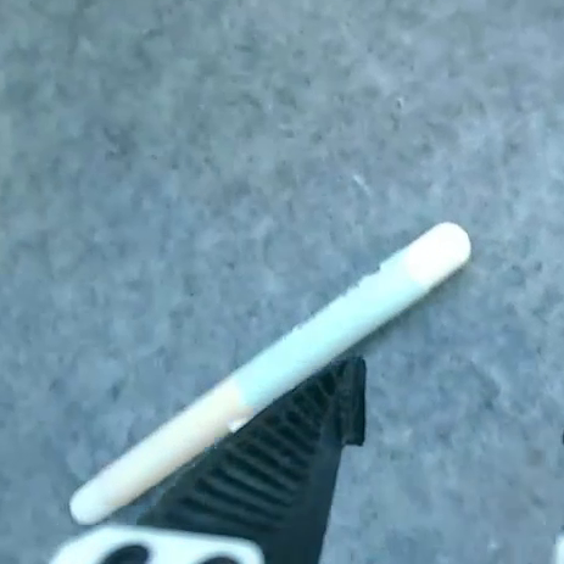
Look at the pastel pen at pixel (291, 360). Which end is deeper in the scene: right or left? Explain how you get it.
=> Ends: left (73, 517); right (466, 233)
Axis, right to left (right, down, forward): (-0.71, 0.56, 0.42)
Result: The left end.
